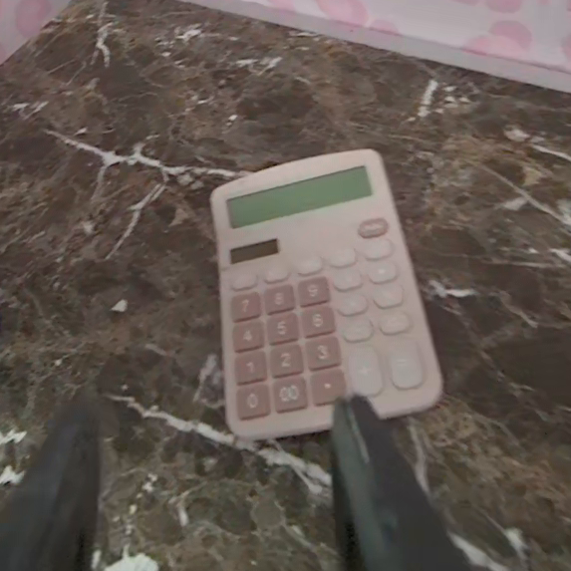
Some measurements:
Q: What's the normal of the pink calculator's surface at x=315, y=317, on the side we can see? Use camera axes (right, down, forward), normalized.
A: [-0.24, -0.43, -0.87]
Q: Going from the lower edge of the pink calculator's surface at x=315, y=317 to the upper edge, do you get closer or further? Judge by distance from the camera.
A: further
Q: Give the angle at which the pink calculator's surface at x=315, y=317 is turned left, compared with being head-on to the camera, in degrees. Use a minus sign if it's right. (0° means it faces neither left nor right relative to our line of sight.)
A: 13
